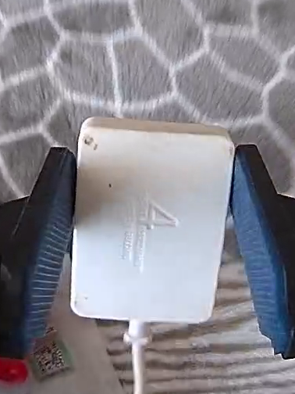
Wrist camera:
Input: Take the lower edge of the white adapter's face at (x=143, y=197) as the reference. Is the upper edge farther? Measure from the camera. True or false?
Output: false
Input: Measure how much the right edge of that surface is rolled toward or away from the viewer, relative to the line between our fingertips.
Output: toward by 2 degrees
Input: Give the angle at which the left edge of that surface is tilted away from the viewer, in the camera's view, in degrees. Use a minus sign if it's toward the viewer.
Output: 3
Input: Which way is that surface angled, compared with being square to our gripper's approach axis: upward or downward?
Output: up
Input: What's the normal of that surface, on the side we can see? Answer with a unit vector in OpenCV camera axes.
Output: x=-0.03, y=0.36, z=-0.93
